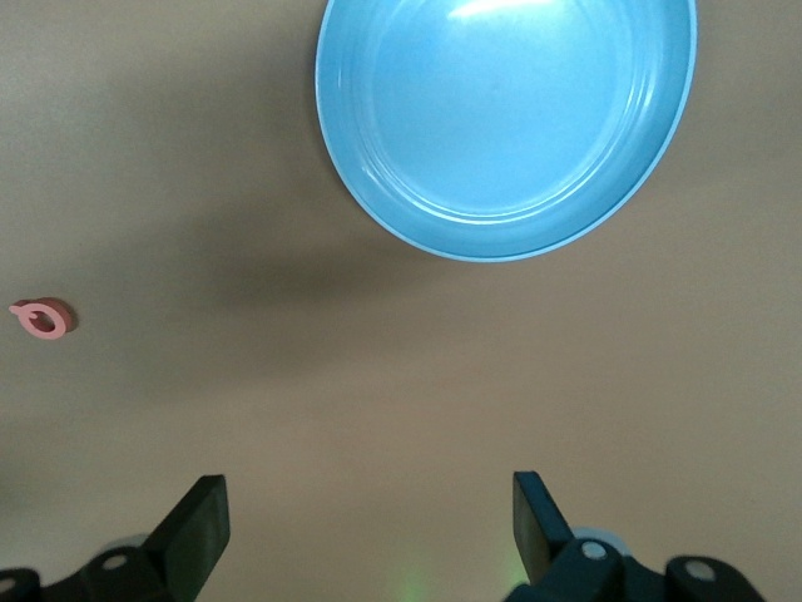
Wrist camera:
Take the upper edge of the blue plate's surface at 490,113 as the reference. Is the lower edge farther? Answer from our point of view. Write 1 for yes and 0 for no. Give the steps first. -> Normal (right, down, forward): (-0.02, 0.49, -0.87)
Result: 1
